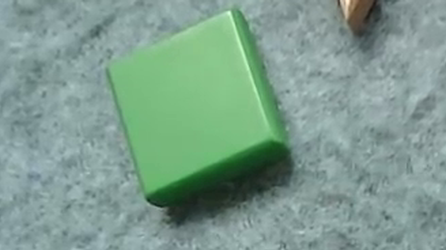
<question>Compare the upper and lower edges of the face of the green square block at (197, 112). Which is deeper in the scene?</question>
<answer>the upper edge</answer>
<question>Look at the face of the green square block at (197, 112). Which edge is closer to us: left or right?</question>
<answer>the right edge</answer>
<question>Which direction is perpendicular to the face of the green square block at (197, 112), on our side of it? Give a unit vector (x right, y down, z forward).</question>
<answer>[-0.39, -0.37, -0.84]</answer>
